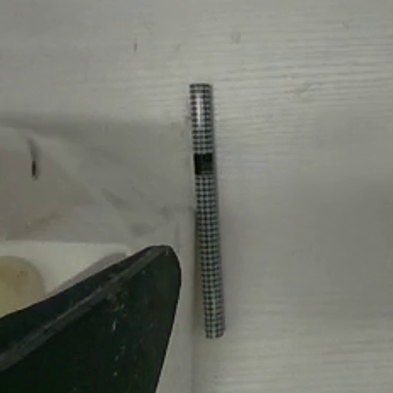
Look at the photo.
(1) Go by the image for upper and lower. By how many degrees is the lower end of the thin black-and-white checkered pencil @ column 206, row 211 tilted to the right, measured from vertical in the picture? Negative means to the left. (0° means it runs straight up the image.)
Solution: 3
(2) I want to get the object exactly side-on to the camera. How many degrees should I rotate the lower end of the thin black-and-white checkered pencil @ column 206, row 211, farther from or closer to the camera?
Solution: Turn it closer to the camera by 8 degrees.
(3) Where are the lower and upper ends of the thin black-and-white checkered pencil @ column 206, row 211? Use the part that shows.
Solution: column 212, row 339 and column 199, row 83
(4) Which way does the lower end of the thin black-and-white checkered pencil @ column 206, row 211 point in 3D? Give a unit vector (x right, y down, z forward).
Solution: x=0.05, y=0.99, z=0.11
